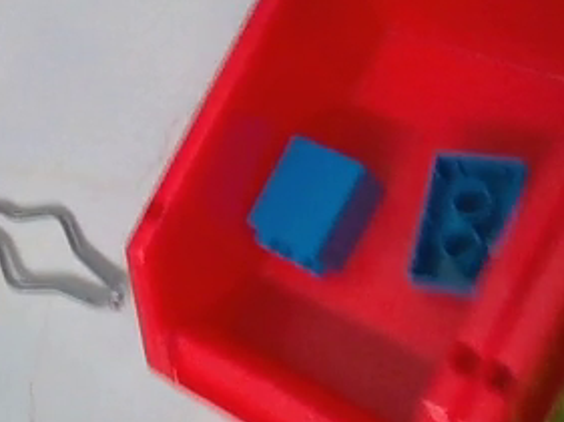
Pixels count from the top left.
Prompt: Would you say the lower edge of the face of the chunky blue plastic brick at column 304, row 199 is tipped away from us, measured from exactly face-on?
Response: No

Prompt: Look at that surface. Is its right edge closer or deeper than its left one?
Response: Closer

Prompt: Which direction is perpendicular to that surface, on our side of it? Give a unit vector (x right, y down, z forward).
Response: [-0.34, -0.29, -0.89]

